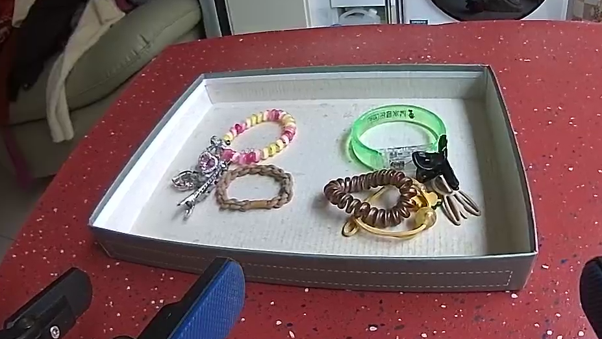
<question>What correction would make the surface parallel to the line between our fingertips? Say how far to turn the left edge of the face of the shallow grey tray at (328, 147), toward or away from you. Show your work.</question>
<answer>Normal (right, down, forward): (-0.19, -0.74, -0.64)
Line between the fingertips: (0.96, 0.01, -0.27)
Result: Turn it 1° toward me.</answer>
